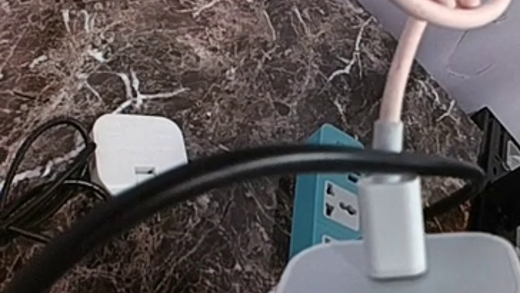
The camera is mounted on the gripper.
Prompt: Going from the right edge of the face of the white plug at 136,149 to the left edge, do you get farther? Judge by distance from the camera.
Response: No

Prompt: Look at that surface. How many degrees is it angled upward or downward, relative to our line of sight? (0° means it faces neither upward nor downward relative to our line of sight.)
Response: 34° upward

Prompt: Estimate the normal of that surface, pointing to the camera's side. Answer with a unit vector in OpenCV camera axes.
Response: x=0.52, y=-0.52, z=-0.68

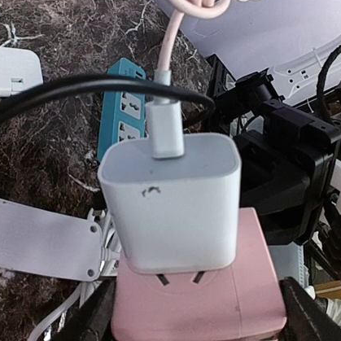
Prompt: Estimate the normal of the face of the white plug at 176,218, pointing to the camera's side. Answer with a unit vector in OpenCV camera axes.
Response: x=0.05, y=0.51, z=-0.86

